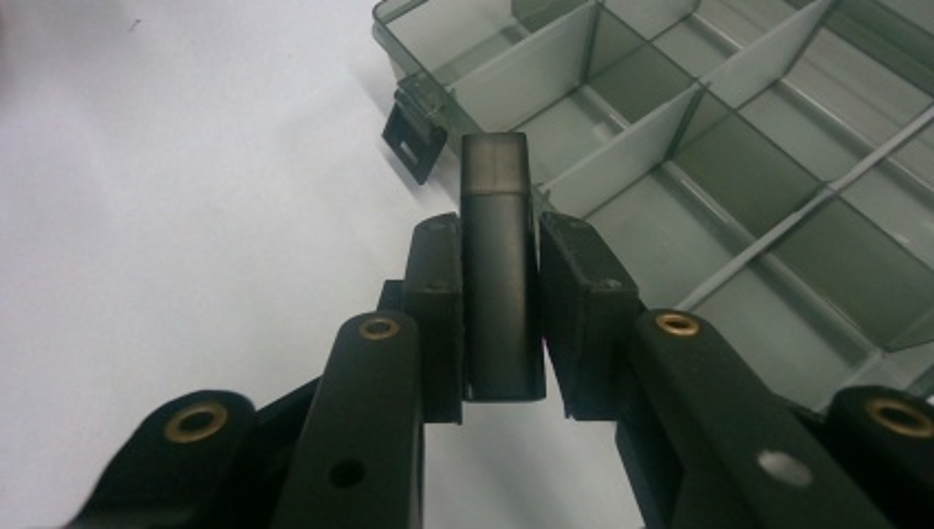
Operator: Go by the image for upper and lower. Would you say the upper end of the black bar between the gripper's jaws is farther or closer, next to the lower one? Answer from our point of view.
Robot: farther
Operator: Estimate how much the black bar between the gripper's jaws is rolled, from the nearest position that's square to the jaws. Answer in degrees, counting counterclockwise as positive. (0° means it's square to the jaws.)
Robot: 2
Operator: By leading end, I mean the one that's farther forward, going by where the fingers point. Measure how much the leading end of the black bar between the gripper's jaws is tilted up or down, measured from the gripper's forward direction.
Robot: up by 59°
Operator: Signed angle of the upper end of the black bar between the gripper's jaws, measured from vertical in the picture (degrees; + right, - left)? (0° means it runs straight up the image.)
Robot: -2
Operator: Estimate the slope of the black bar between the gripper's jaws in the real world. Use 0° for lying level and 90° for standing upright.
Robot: 8°
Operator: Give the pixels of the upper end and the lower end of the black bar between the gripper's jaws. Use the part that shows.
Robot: x=494, y=134 and x=505, y=400
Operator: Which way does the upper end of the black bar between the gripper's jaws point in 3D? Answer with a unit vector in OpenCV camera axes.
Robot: [-0.02, -0.97, 0.24]
